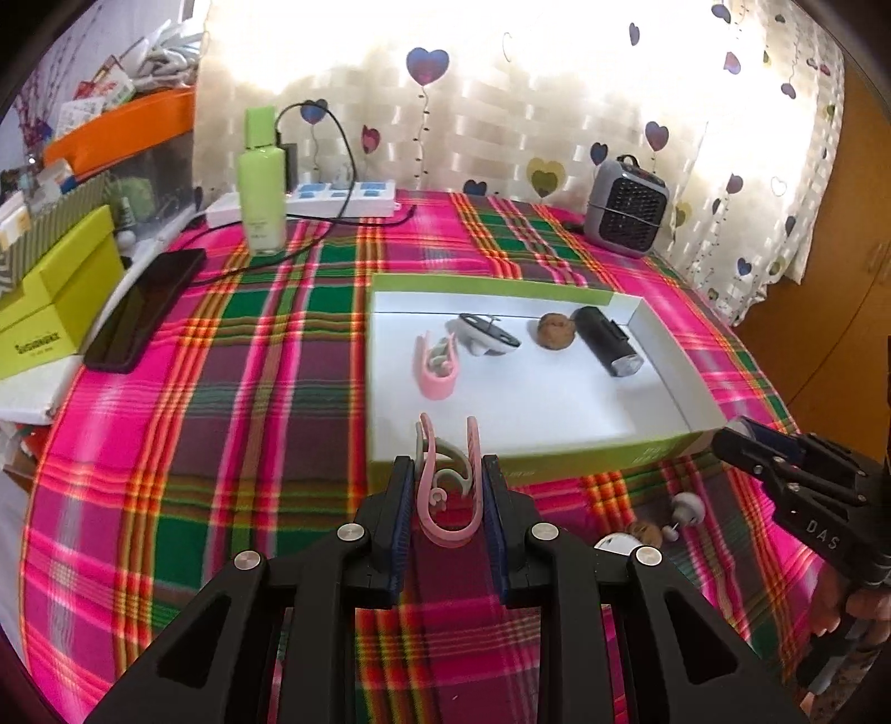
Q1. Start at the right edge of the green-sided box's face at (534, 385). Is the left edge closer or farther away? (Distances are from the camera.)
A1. closer

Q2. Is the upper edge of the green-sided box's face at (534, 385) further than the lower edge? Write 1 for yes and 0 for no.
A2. 1

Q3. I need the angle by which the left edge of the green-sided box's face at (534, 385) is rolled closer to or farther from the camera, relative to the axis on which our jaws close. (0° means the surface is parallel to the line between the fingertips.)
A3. closer to the camera by 7°

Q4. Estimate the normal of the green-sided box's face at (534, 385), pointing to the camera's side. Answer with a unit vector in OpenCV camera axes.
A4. x=0.14, y=-0.68, z=-0.72

